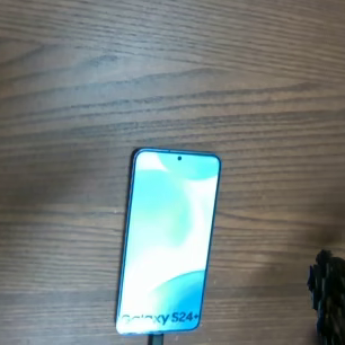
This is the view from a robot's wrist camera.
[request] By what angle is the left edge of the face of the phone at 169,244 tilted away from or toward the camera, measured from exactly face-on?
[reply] Toward by 18°.
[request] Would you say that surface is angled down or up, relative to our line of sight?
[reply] Down.
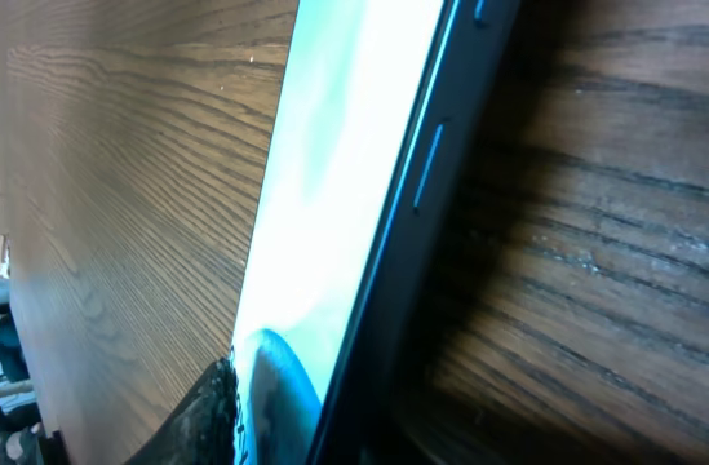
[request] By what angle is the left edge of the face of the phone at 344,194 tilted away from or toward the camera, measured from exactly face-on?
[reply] Away by 53°.
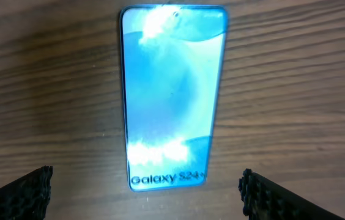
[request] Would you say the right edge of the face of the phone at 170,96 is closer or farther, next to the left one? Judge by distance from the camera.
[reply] Farther.
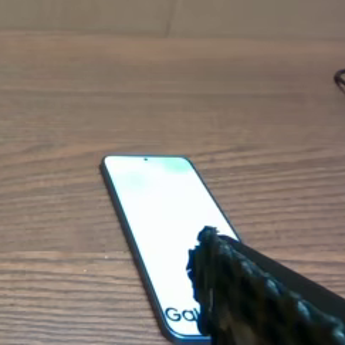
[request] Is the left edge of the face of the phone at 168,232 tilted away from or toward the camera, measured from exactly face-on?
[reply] Toward.
